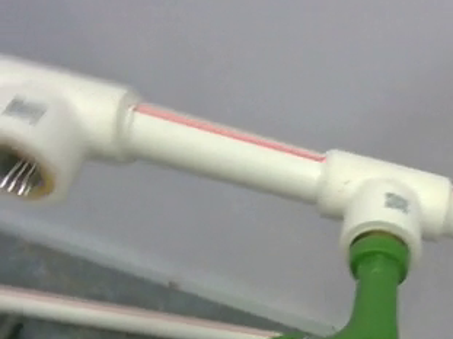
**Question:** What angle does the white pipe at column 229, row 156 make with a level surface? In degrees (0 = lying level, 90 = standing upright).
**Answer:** 2 degrees

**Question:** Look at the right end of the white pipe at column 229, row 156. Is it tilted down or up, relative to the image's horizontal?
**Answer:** down

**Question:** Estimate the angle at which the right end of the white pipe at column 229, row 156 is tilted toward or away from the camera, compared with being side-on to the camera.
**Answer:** 6 degrees toward

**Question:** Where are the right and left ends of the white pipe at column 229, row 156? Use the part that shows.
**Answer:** column 319, row 180 and column 127, row 128

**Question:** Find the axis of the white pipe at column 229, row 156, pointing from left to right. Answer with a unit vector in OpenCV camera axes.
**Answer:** (0.97, 0.22, -0.11)

